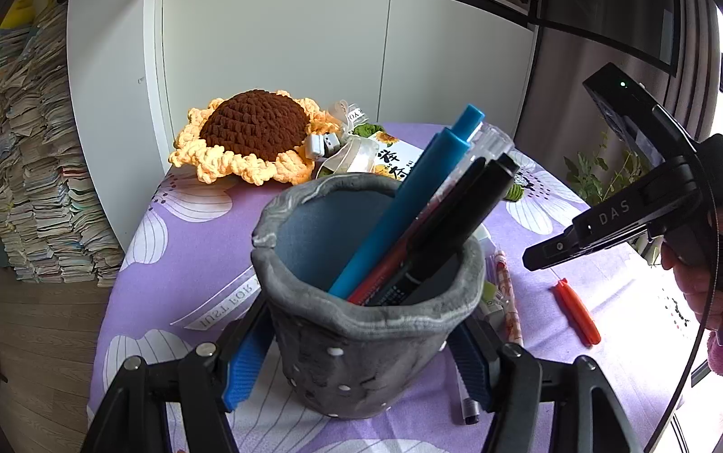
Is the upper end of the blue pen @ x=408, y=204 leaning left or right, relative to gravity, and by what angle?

right by 26°

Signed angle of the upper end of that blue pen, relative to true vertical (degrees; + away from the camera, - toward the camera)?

21

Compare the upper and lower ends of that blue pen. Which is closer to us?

upper

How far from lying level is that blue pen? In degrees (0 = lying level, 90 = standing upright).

59°

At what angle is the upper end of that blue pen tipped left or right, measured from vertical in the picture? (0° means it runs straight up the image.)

right by 36°

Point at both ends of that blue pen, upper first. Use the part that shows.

x=477, y=109 and x=337, y=299

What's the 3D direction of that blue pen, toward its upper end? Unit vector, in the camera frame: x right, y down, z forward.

x=0.54, y=-0.77, z=-0.34

